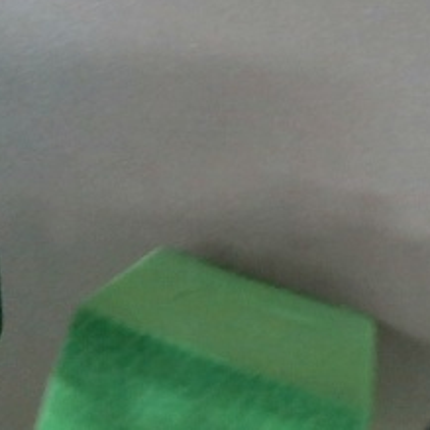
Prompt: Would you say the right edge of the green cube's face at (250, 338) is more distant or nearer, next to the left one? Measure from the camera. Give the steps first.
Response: Normal (right, down, forward): [0.28, -0.94, -0.21]
Result: more distant

